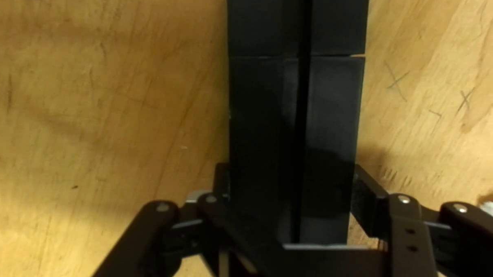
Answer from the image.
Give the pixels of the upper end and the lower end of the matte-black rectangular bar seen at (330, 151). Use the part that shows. (338, 56) and (322, 246)
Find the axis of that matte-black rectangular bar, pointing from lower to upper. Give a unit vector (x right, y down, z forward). [0.02, -0.97, -0.22]
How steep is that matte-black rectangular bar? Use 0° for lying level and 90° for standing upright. 0°
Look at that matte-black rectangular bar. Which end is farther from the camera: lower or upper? the lower end
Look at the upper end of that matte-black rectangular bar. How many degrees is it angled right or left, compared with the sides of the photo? 5° right
